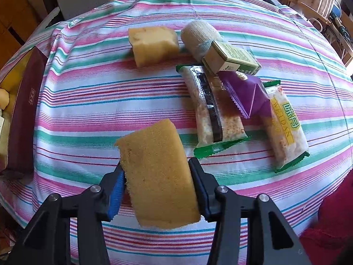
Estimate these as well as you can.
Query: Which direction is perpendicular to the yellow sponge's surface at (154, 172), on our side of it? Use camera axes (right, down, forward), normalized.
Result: (-0.18, -0.45, -0.88)
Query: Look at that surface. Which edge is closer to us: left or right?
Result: right
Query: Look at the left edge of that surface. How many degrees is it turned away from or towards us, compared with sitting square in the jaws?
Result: 16° away
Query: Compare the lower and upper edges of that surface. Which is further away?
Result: upper
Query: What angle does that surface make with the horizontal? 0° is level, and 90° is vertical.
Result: 14°
